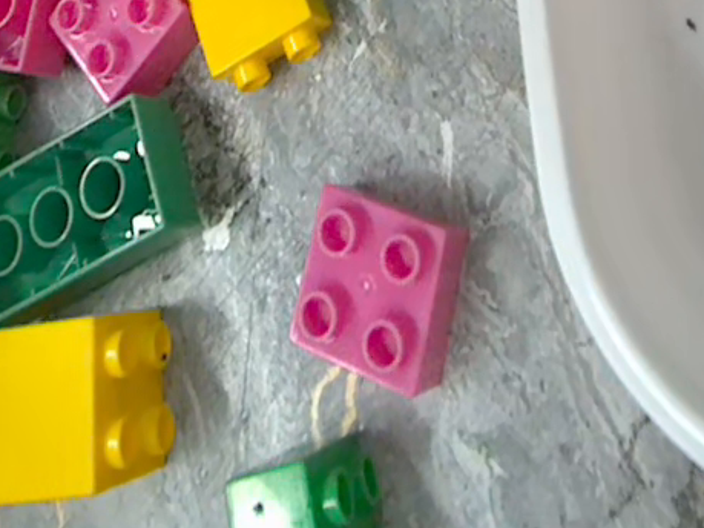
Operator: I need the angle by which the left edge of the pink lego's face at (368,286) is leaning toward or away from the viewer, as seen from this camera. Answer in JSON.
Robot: {"direction": "away", "degrees": 20}
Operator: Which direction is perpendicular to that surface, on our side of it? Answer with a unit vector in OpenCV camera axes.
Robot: (-0.36, 0.02, -0.93)
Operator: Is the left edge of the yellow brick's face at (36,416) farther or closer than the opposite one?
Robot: Farther.
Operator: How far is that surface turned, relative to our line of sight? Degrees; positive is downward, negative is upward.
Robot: 5
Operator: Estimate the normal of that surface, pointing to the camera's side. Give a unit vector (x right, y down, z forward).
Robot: (-0.37, 0.03, -0.93)
